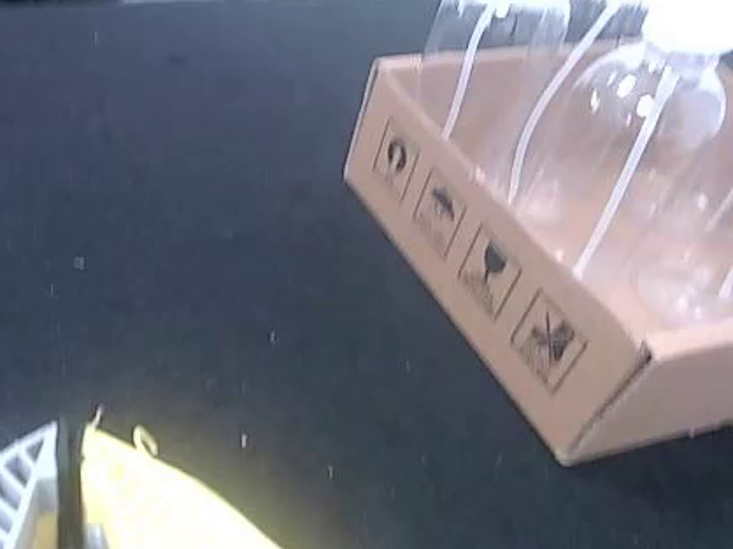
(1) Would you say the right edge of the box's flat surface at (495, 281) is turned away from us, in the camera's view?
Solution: No
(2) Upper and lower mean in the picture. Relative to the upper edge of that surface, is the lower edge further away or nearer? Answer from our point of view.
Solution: Further away
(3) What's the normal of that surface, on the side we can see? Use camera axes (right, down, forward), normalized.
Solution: x=-0.87, y=0.13, z=-0.49
